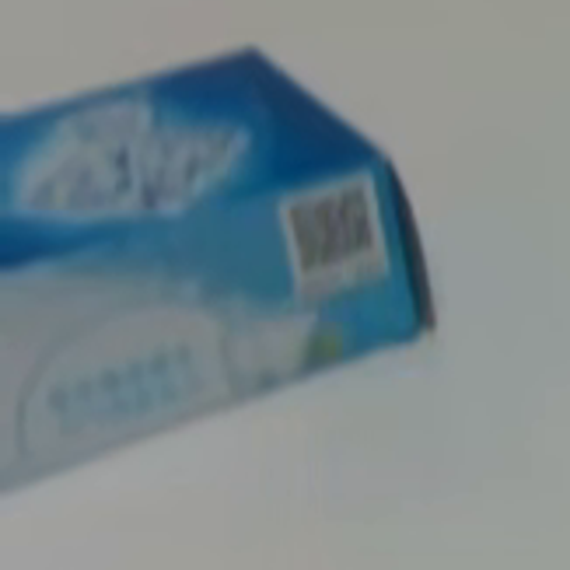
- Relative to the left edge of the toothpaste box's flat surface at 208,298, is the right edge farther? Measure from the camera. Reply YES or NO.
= YES
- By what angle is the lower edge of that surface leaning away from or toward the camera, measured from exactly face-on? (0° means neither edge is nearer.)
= 28° away from the camera
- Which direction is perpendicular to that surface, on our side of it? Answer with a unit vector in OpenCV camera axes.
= [0.46, 0.42, -0.78]
